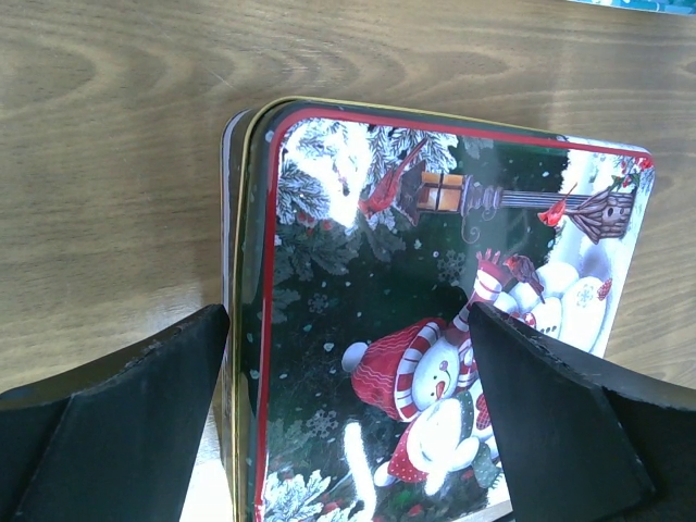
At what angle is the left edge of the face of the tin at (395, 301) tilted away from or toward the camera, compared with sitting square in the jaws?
Toward by 24 degrees
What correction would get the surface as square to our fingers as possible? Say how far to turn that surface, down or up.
Turn it down by 32 degrees
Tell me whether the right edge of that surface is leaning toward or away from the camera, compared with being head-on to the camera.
Away
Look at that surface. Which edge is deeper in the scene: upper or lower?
Lower
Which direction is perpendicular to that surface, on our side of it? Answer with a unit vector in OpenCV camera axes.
(0.39, 0.27, -0.88)
